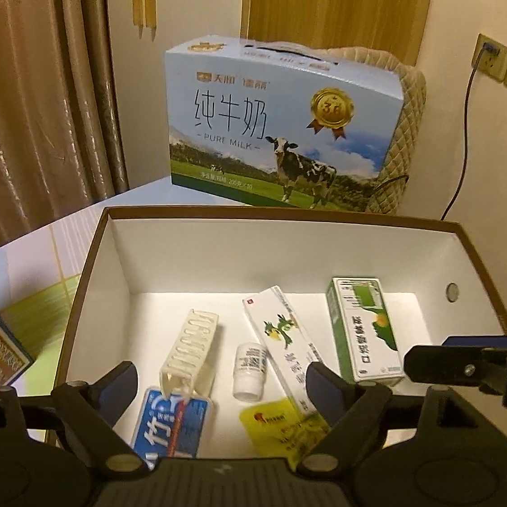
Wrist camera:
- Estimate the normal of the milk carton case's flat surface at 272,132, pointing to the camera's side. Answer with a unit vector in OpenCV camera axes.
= [-0.32, 0.65, -0.69]
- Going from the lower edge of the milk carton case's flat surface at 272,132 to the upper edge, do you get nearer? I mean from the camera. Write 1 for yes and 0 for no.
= 1
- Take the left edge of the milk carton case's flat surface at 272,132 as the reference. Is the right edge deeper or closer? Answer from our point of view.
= closer
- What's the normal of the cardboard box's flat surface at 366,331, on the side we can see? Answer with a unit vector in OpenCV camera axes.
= [0.10, -0.67, -0.74]
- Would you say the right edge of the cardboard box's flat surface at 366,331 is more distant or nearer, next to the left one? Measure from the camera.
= more distant
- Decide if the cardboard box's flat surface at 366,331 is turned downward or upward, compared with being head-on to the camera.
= up
